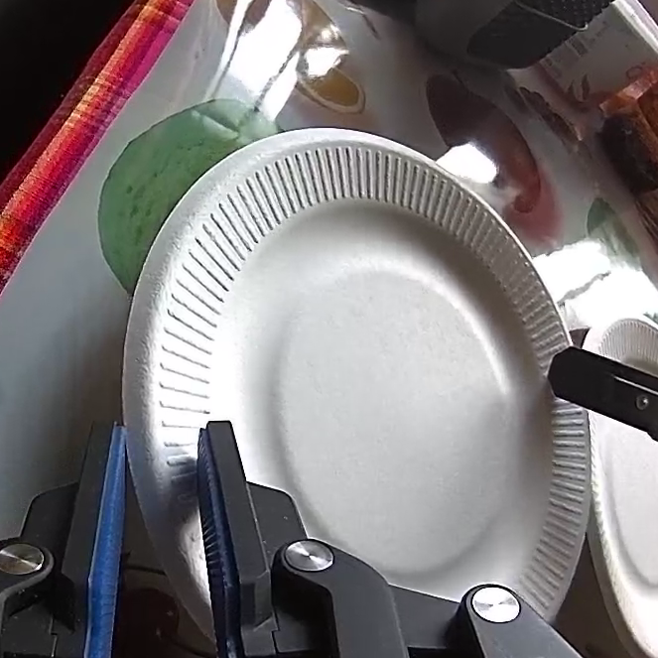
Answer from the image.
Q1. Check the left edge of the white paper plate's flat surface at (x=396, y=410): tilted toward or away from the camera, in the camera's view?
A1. toward the camera

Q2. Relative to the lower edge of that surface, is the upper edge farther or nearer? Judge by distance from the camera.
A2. farther

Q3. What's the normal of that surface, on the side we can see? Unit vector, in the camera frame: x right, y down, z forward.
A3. [0.55, -0.32, -0.77]

